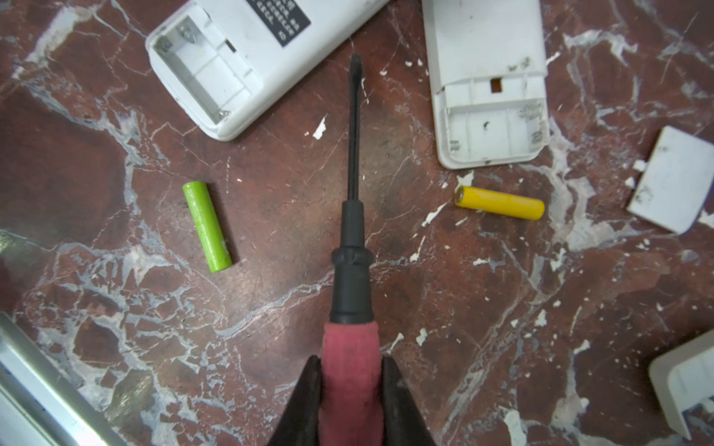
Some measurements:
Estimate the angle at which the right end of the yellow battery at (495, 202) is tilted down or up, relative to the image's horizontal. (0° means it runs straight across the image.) 12 degrees down.
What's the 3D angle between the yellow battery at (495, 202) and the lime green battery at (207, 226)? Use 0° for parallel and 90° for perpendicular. 61 degrees.
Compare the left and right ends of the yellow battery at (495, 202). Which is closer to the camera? The left end.
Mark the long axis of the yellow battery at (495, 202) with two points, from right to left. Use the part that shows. (543, 212) and (454, 194)
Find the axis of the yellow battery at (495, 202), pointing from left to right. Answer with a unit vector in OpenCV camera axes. x=0.98, y=0.18, z=0.08
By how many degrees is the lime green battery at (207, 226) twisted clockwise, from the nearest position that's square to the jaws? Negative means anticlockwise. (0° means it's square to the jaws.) -21
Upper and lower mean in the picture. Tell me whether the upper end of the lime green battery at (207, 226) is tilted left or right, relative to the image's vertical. Left.
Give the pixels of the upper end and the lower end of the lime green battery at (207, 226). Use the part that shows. (193, 181) and (221, 270)
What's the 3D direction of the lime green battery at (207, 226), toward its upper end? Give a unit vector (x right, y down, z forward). x=-0.32, y=-0.95, z=-0.01
